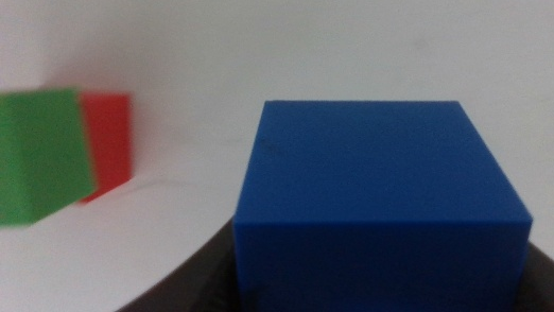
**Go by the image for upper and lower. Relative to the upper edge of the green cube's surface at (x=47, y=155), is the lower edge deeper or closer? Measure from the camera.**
closer

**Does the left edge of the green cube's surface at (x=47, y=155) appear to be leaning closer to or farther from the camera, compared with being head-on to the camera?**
closer to the camera

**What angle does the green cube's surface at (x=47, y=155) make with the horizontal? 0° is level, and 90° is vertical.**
89°

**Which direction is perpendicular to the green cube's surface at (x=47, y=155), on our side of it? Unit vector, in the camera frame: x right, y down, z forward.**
[0.98, -0.17, -0.12]

